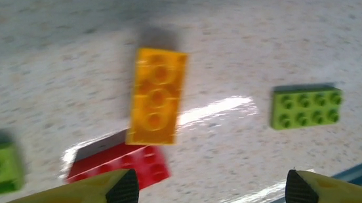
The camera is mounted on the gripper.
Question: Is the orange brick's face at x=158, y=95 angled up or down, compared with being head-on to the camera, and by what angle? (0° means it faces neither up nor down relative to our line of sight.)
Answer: down by 16 degrees

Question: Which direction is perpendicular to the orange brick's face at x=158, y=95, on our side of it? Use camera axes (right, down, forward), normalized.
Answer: x=0.16, y=0.30, z=-0.94

